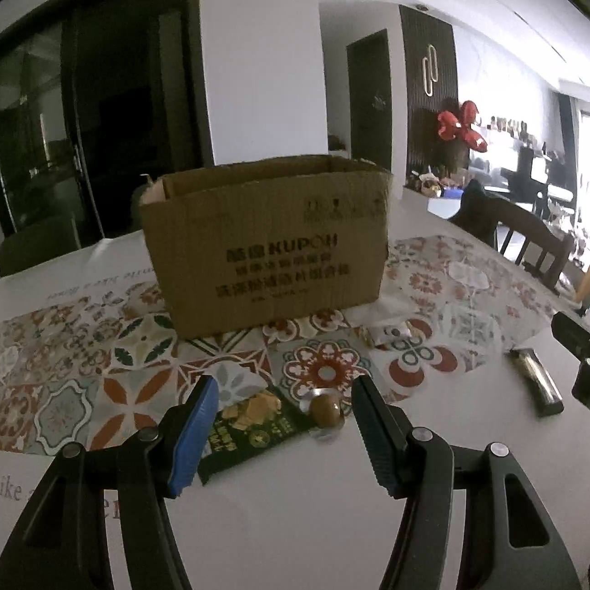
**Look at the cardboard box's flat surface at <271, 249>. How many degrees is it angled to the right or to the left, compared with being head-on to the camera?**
13 degrees to the right.

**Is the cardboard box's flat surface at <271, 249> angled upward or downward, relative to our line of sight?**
Downward.

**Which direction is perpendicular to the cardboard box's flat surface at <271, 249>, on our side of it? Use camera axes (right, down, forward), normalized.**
(0.27, 0.56, -0.78)

